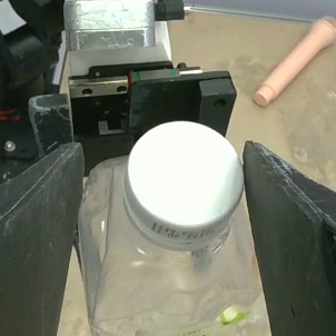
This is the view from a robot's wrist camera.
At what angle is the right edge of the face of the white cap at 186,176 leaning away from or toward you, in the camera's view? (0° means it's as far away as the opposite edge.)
Away by 8°.
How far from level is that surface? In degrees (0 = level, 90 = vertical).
4°.
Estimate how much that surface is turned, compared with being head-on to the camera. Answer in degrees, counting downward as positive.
-26
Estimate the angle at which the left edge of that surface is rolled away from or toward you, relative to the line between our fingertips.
Toward by 5°.
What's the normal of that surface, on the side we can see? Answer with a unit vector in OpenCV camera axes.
[0.08, -0.46, -0.89]
